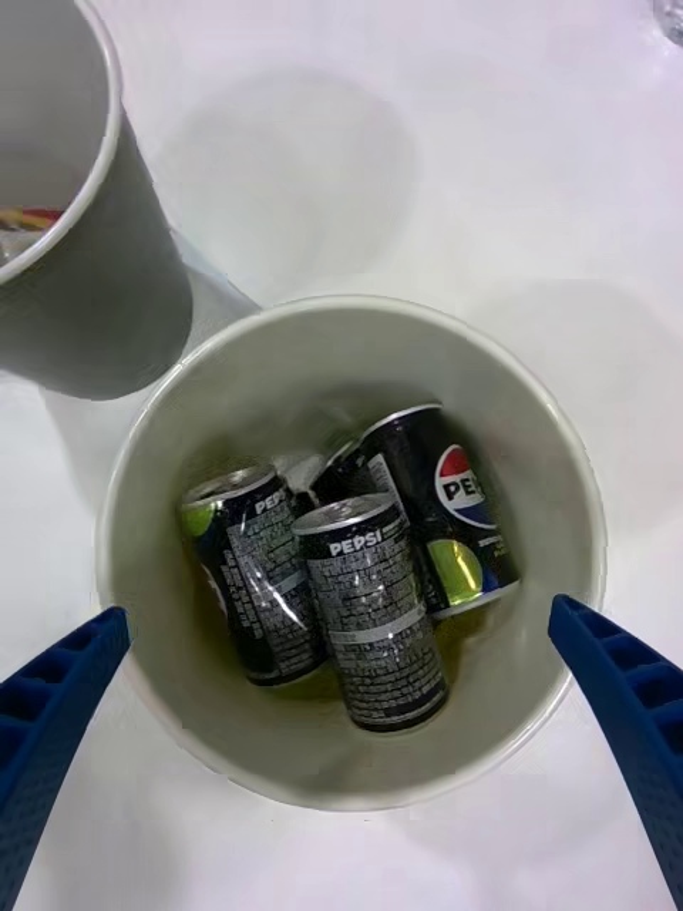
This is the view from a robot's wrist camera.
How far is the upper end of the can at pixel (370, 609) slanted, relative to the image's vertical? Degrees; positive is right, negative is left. -15
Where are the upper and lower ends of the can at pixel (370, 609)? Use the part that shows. (341, 501) and (403, 728)
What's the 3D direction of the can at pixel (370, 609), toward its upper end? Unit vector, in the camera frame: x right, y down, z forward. (-0.26, -0.96, -0.04)
